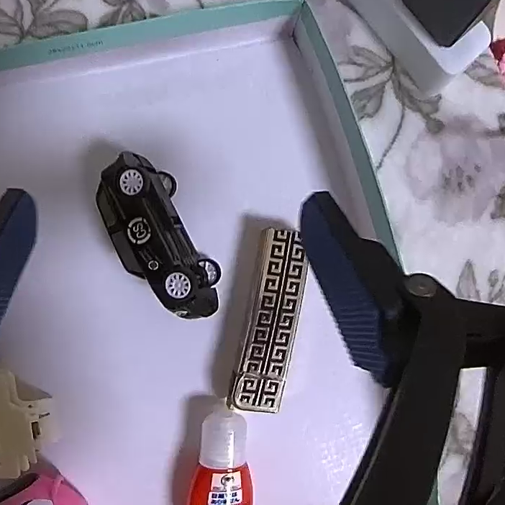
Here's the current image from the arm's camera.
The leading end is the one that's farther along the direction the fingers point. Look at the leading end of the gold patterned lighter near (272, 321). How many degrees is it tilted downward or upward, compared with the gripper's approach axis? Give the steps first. Ends: upper (290, 227); lower (249, 413)
Axis, lower to upper (right, down, forward): [0.18, -0.98, 0.11]
Fingers: [-0.18, -0.61, 0.77]
Result: 48° up
